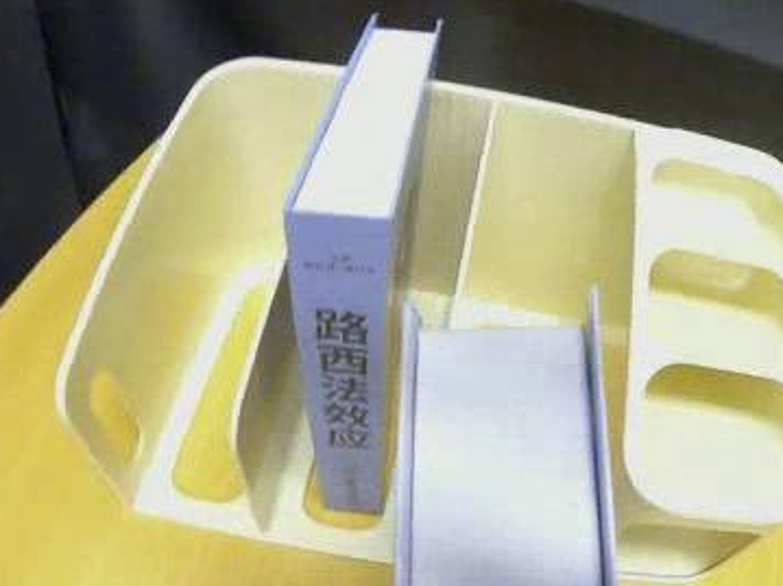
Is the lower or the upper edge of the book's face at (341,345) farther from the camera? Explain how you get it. Normal (right, down, forward): x=-0.12, y=0.68, z=-0.73
Result: The lower edge
